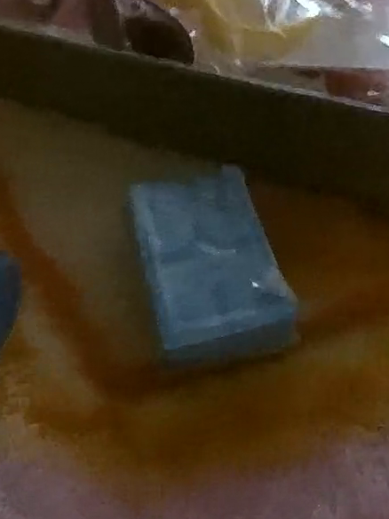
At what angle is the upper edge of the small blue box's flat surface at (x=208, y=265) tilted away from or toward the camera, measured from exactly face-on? 24 degrees away from the camera
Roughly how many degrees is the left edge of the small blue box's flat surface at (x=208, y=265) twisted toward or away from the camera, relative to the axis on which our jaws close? 1 degree toward the camera
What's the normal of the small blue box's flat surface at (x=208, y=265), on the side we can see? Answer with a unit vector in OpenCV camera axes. [-0.03, -0.42, -0.91]
